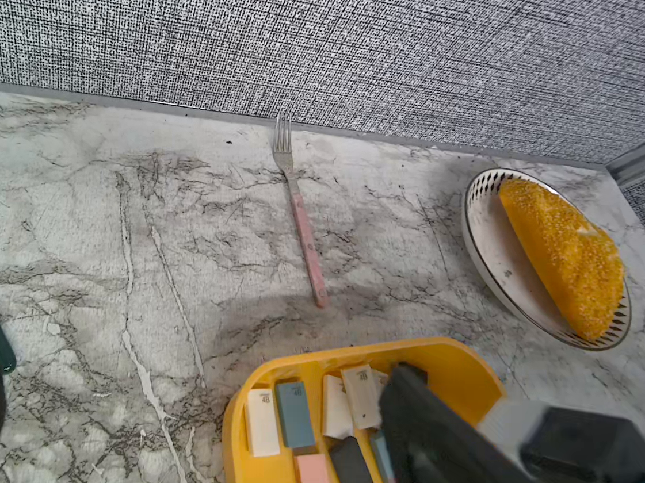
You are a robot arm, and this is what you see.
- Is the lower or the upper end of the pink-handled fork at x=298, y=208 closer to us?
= The lower end
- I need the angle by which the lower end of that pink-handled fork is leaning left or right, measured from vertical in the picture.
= 15° right
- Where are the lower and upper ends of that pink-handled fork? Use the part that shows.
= x=324, y=307 and x=274, y=116
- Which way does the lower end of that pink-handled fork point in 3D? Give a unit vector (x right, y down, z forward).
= (0.24, 0.92, -0.30)
